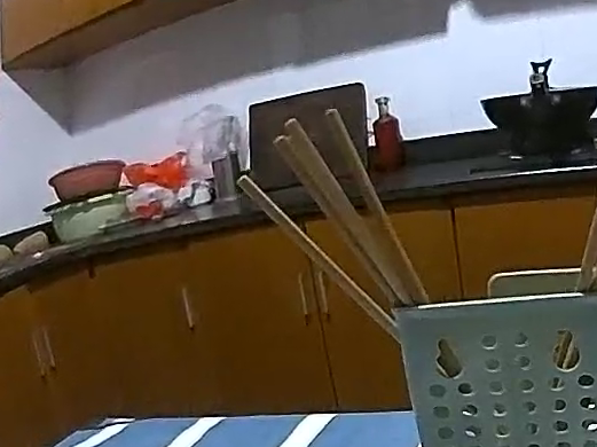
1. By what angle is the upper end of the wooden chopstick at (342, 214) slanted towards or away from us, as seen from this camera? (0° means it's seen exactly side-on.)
11 degrees towards us
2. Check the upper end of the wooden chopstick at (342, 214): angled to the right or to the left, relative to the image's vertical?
to the left
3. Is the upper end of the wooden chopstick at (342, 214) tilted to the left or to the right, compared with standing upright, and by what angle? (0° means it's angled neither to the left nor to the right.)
26 degrees to the left
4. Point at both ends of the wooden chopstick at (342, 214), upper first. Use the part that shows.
(282, 124) and (404, 304)
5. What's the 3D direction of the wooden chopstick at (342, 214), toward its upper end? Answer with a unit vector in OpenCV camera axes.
[-0.58, -0.80, -0.16]
